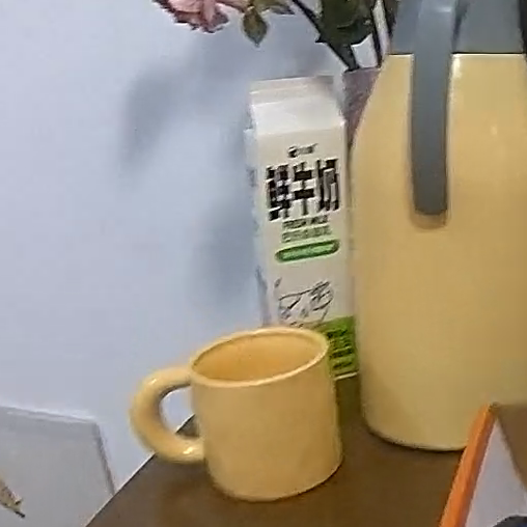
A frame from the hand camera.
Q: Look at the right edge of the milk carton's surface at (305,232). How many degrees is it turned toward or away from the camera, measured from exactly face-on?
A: Away by 7 degrees
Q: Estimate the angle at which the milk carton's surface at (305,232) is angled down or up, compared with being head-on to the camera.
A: Down by 10 degrees
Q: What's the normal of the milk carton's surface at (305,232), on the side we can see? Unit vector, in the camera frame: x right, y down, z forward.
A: (0.07, 0.20, -0.98)
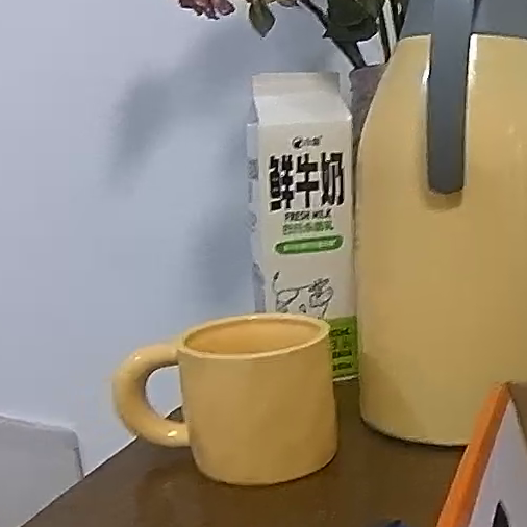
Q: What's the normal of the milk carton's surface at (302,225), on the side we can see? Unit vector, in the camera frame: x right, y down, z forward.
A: (0.04, 0.14, -0.99)
